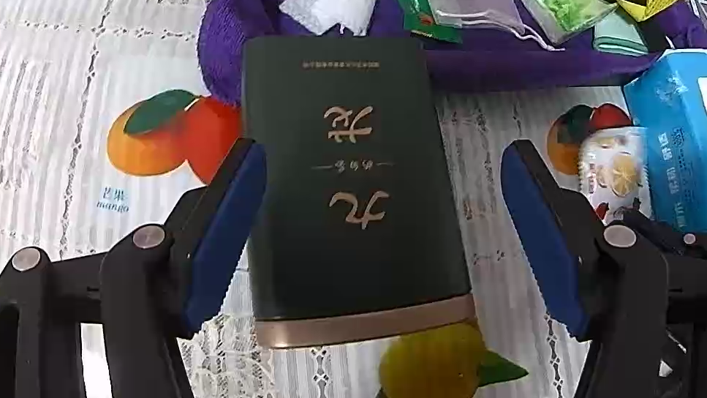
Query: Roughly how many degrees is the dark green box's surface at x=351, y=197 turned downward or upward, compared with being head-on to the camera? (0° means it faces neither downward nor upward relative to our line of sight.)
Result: 12° up.
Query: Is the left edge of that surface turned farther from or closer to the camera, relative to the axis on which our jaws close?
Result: Closer.
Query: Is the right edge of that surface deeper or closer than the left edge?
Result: Deeper.
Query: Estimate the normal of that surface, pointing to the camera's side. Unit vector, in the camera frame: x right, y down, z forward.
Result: x=0.18, y=-0.20, z=-0.96
